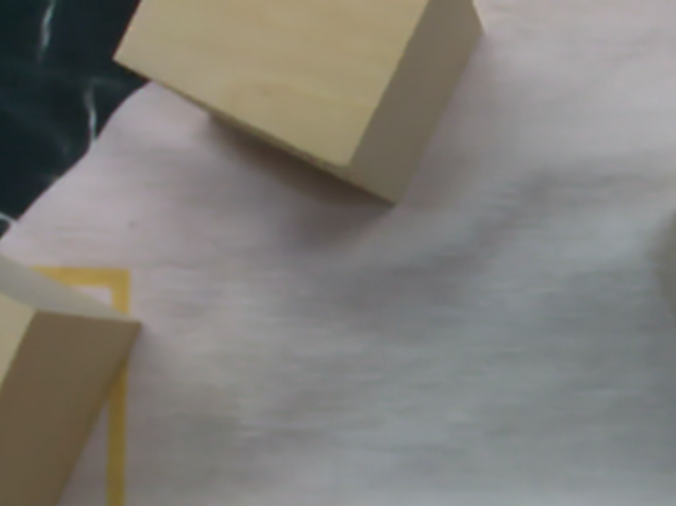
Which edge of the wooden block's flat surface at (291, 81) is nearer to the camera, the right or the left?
Right.
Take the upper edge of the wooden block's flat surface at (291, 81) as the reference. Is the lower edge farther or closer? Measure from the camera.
Closer.
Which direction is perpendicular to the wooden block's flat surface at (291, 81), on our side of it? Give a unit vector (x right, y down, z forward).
[-0.23, -0.11, -0.97]
